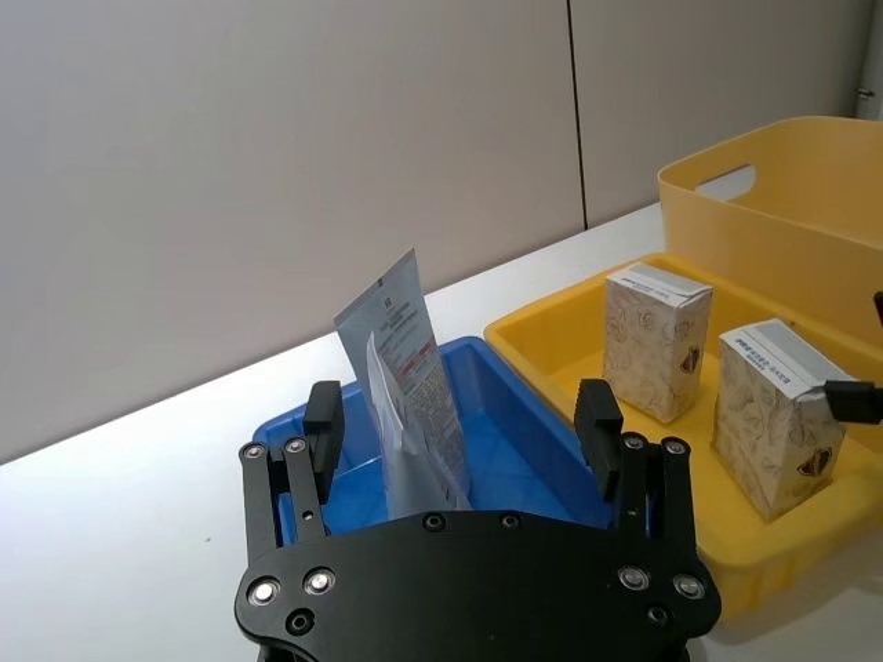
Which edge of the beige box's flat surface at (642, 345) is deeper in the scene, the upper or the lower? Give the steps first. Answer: Normal (right, down, forward): [-0.83, 0.37, -0.42]
Result: the lower edge
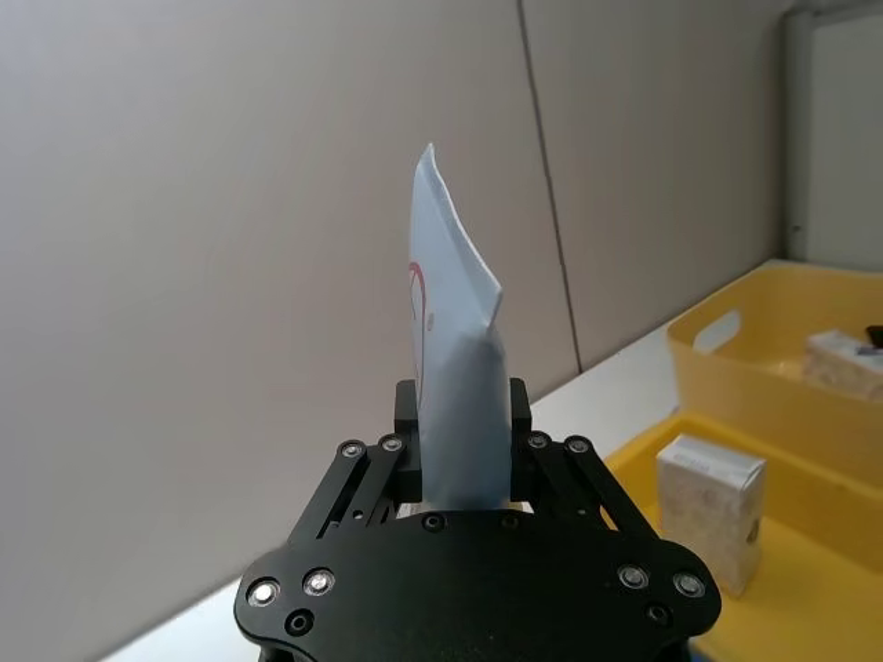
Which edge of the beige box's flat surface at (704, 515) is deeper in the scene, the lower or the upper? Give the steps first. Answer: Normal (right, down, forward): [-0.75, 0.34, -0.56]
Result: the lower edge
